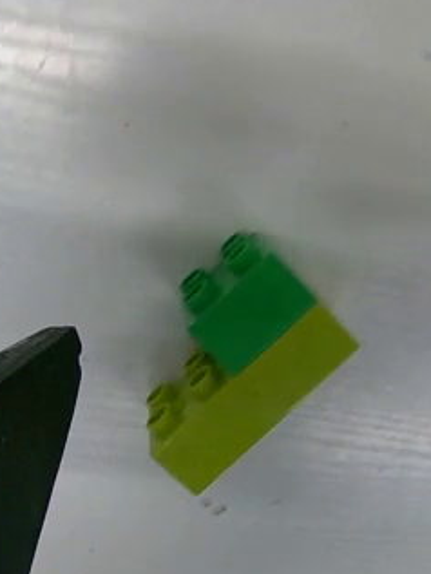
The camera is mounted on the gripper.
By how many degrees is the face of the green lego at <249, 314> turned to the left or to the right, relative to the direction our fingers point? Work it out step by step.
Normal (right, down, forward): (0.06, 0.20, -0.98)
Fingers: (0.08, -0.79, 0.61)
Result: to the right by 13°
